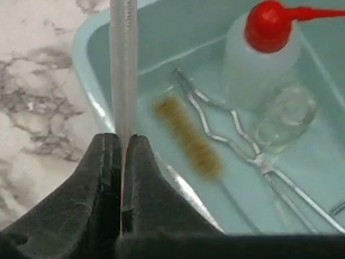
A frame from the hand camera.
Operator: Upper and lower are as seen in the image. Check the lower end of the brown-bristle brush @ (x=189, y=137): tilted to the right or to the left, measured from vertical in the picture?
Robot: Right.
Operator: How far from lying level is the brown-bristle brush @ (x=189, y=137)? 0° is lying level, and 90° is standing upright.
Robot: 2 deg.
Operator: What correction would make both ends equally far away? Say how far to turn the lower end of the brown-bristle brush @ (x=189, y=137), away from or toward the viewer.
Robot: Turn it 9 deg away from the viewer.
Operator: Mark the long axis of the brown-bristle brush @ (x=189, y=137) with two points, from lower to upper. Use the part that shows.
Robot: (x=217, y=177) and (x=161, y=97)
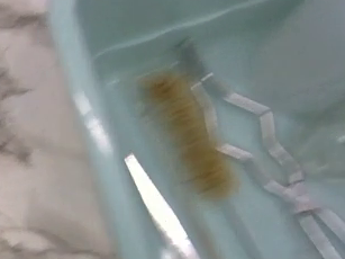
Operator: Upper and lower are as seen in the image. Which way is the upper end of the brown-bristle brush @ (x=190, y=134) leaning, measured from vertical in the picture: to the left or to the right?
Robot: Left.
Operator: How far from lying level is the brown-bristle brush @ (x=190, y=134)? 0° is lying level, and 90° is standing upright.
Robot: 3 deg.
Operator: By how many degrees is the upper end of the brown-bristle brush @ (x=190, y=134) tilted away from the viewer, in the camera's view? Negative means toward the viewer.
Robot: 3
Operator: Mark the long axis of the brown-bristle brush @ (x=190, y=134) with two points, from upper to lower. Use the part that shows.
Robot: (x=161, y=72) and (x=220, y=199)
